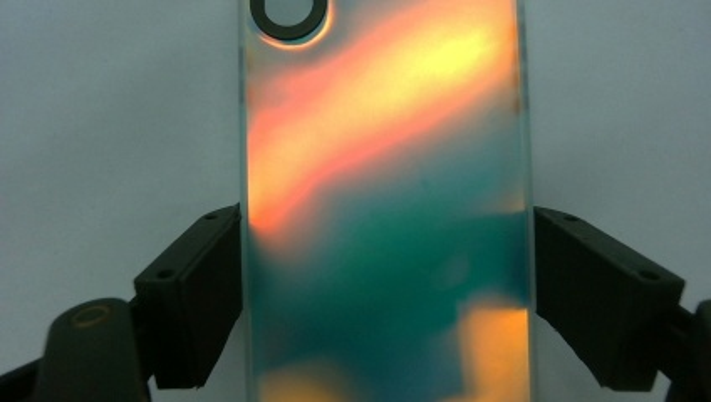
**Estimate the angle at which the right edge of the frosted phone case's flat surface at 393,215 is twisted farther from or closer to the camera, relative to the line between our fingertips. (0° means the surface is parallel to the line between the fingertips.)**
Farther by 2°

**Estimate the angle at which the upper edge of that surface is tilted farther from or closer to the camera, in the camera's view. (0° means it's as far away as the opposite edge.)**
Closer by 3°

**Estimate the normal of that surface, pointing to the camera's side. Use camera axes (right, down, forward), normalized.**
(0.03, 0.01, -1.00)

